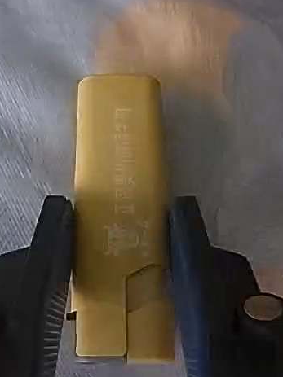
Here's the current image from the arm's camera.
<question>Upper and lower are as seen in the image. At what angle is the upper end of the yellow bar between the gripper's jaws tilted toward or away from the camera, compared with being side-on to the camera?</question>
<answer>Away by 17°.</answer>
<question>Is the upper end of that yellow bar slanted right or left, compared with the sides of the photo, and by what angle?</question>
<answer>Left by 1°.</answer>
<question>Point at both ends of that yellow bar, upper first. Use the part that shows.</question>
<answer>(117, 76) and (121, 362)</answer>
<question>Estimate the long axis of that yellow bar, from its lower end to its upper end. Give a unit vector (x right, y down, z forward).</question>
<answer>x=-0.03, y=-0.94, z=0.33</answer>
